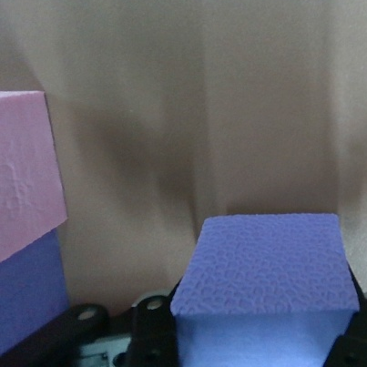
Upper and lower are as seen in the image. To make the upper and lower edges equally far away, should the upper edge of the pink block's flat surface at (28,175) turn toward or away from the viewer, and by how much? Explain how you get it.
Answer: Normal (right, down, forward): [0.94, 0.03, -0.35]
Result: turn it 3 degrees away from the viewer
